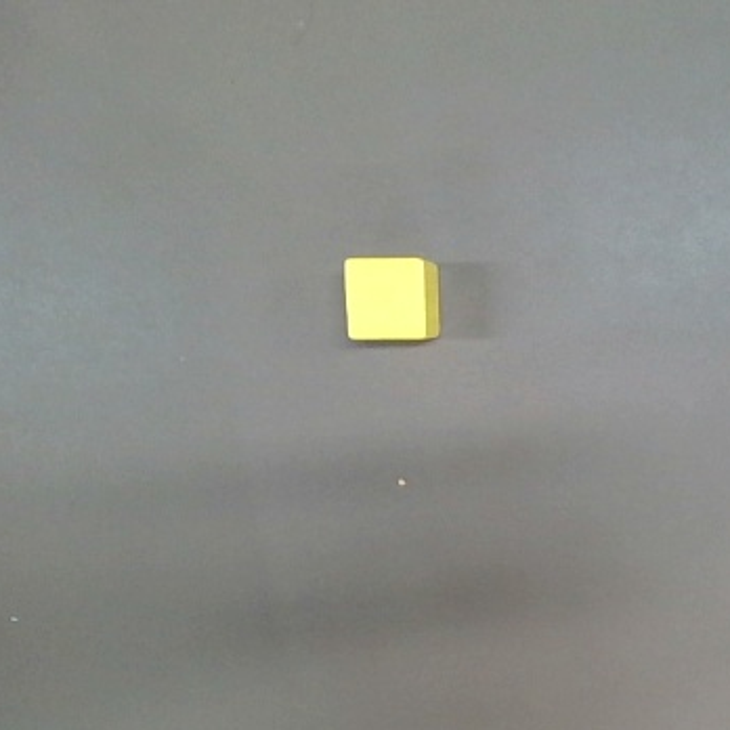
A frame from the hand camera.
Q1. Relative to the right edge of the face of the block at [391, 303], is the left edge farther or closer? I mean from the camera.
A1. Farther

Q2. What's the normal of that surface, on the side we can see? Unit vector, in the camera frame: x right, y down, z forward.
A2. (-0.24, 0.13, -0.96)

